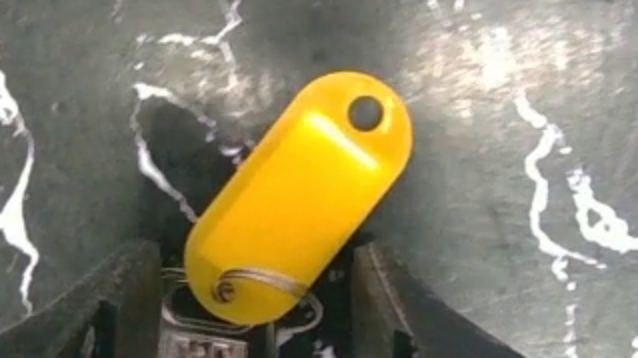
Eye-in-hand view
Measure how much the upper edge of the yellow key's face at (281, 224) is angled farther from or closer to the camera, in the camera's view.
24° closer to the camera
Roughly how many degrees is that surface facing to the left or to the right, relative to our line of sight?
4° to the left
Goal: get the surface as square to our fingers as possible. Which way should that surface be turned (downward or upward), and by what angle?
Turn it 31° downward
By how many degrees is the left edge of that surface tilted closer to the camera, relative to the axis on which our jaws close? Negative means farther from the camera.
-4
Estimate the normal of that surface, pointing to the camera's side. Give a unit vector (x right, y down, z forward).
x=-0.03, y=0.35, z=-0.94
